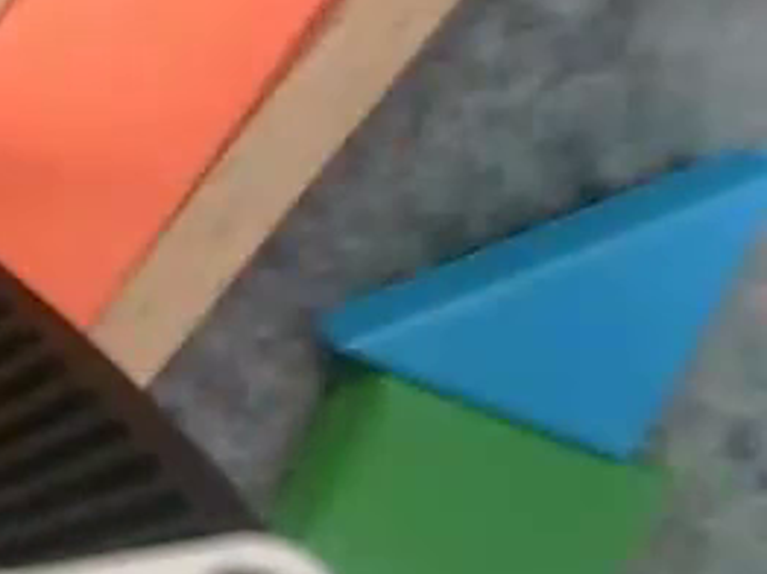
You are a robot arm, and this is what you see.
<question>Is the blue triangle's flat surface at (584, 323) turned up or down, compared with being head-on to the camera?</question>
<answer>Down.</answer>
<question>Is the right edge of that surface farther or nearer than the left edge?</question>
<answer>Farther.</answer>
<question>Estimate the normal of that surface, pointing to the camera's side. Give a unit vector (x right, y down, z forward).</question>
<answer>(0.38, 0.41, -0.83)</answer>
